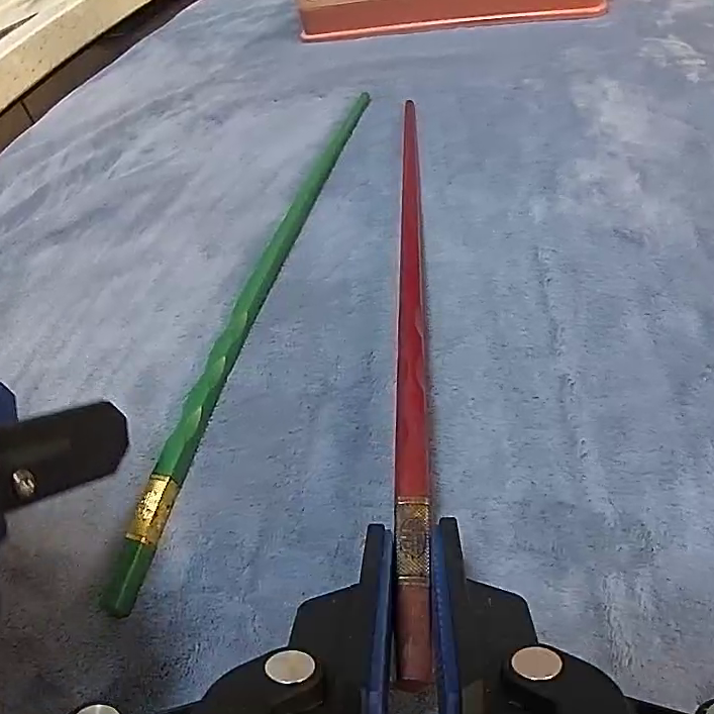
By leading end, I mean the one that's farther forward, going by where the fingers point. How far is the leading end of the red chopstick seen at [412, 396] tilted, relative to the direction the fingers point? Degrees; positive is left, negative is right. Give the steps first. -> Ends: upper [410, 101]; lower [415, 692]
Axis, lower to upper (right, down, forward): [0.06, -0.71, 0.70]
Fingers: [0.09, -0.20, 0.98]
Result: 0
